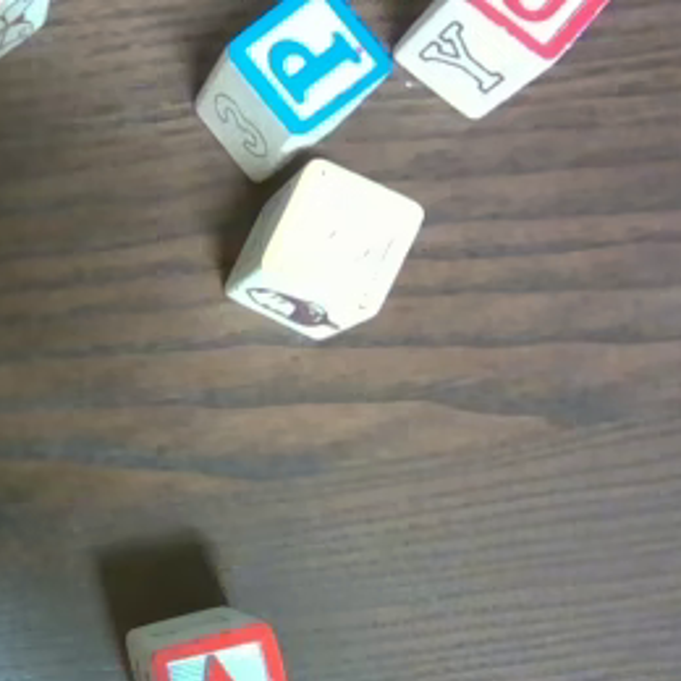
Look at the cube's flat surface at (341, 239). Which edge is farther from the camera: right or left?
The right edge

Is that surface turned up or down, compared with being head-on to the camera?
Up

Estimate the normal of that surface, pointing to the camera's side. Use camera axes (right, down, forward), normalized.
[0.39, -0.16, -0.91]

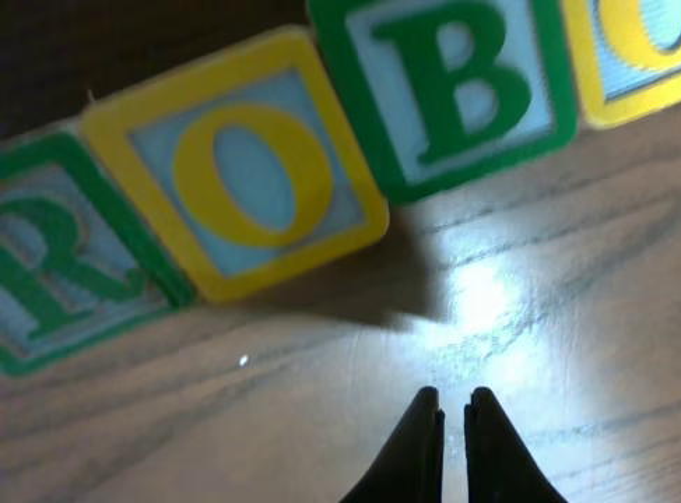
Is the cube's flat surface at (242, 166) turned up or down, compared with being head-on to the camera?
Down

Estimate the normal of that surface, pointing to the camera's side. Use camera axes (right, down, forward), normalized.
[-0.03, 0.40, -0.91]

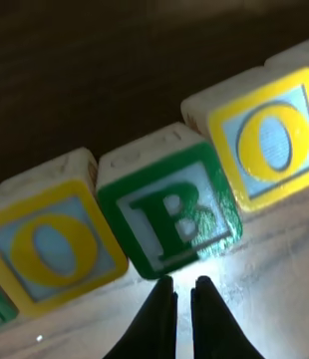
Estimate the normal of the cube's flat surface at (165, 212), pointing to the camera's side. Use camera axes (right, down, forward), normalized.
[0.12, 0.30, -0.95]

